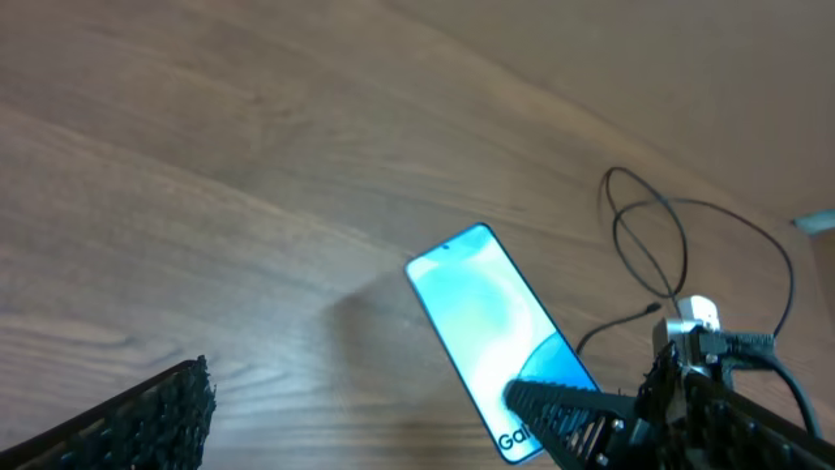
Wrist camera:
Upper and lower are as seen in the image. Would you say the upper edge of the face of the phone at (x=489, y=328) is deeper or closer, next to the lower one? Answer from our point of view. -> Deeper
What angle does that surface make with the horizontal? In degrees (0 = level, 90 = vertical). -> 37°
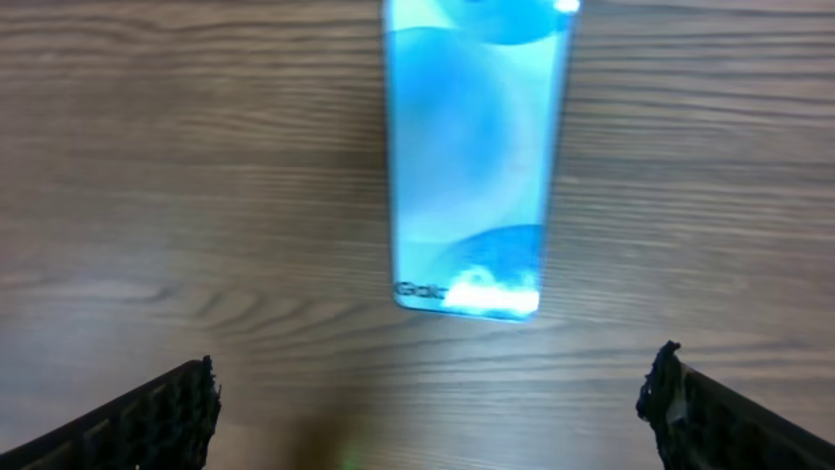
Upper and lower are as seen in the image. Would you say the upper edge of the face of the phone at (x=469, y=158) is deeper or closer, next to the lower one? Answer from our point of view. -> Closer
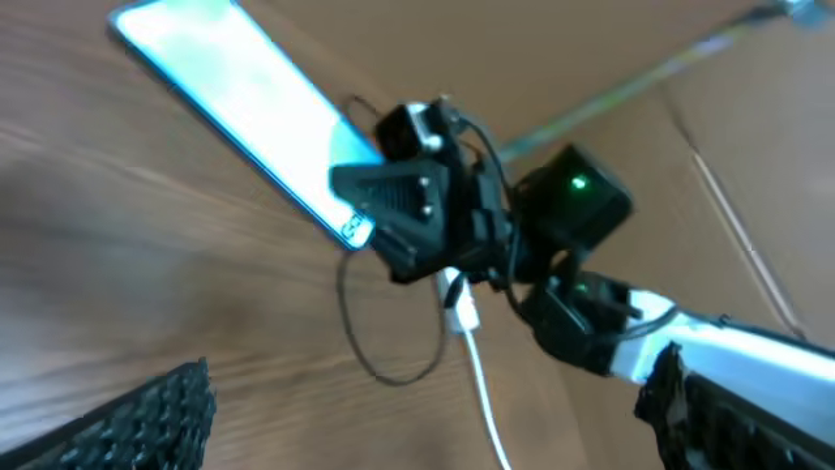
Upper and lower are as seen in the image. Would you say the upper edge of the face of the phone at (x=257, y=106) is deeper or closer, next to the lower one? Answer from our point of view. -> Deeper
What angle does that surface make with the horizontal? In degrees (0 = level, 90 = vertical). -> 8°
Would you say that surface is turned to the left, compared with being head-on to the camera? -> Nope
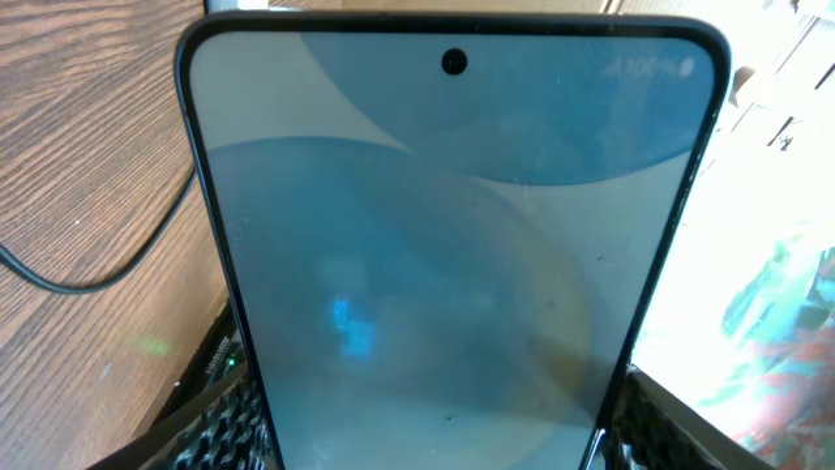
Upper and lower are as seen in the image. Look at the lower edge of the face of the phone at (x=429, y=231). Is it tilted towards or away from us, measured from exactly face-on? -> Away
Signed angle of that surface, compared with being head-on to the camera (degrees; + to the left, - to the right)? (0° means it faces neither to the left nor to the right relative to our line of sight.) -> 0
